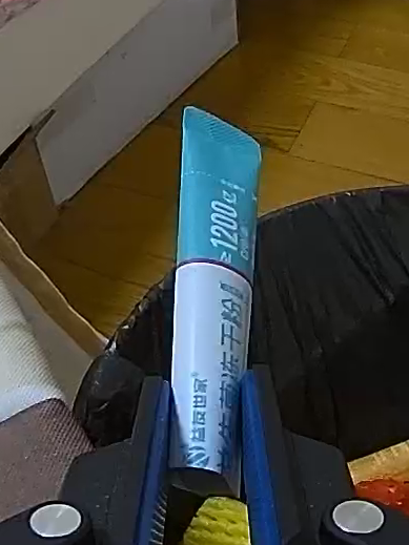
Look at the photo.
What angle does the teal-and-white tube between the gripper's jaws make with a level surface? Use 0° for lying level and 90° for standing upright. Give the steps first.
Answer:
Ends: lower column 203, row 494; upper column 224, row 109
Axis, upper to lower (right, down, forward): x=-0.06, y=0.81, z=-0.59
Up: x=-0.06, y=-0.64, z=-0.76
Result: 4°
